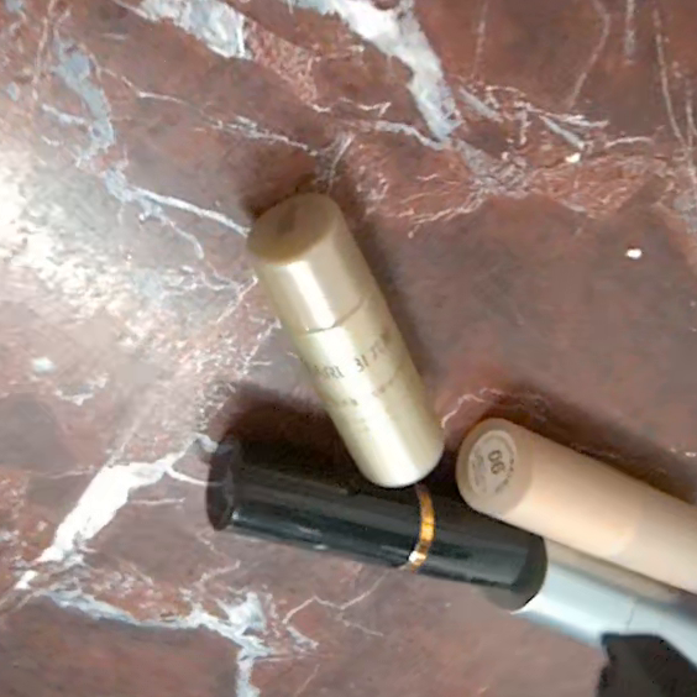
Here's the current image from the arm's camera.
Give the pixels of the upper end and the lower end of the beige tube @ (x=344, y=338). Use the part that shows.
(x=277, y=204) and (x=416, y=481)

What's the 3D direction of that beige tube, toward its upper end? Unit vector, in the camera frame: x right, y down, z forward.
[-0.35, -0.67, -0.65]

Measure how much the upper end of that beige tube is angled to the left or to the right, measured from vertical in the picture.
left by 27°

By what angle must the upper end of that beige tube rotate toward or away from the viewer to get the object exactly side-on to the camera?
turn it away from the viewer by 42°

